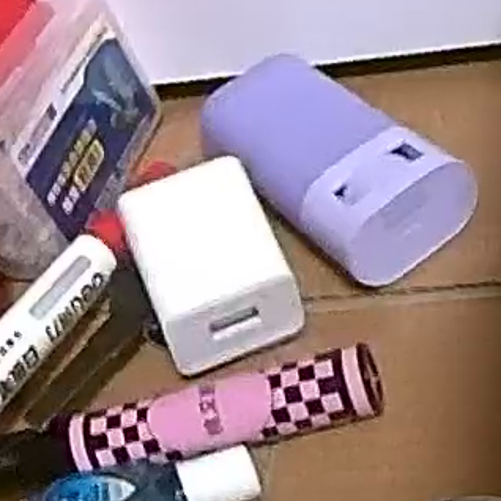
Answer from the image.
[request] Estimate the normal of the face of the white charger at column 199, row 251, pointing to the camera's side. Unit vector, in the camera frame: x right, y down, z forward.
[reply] x=-0.26, y=-0.50, z=-0.82
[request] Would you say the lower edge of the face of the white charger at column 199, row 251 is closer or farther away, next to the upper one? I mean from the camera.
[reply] closer
